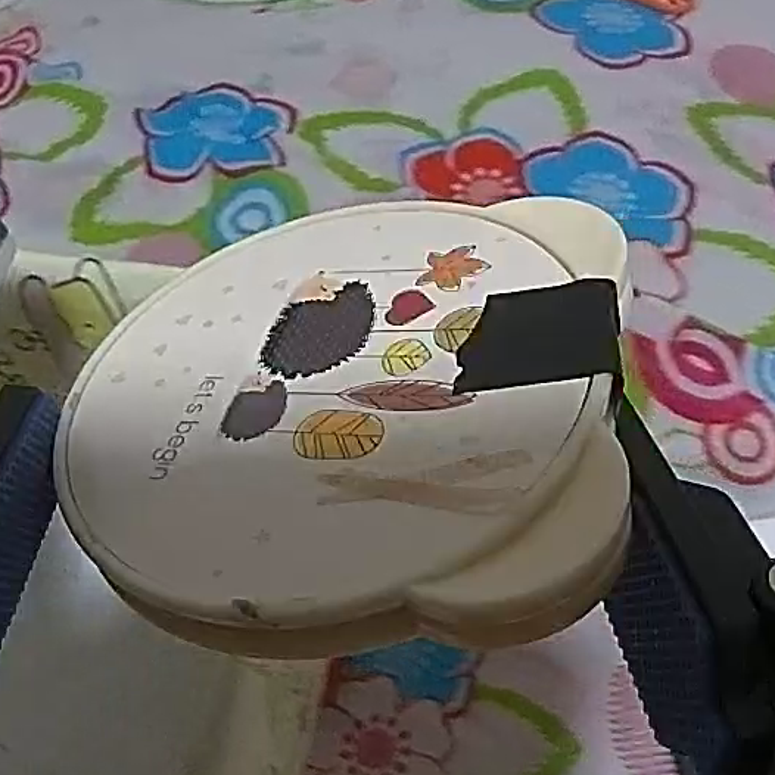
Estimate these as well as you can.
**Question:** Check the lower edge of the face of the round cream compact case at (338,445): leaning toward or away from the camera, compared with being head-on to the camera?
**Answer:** Toward.

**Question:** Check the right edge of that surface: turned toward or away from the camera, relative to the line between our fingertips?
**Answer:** Toward.

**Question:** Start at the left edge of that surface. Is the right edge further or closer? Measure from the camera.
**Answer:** Closer.

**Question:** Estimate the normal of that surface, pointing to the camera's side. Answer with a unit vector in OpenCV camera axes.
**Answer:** (-0.22, -0.68, -0.70)

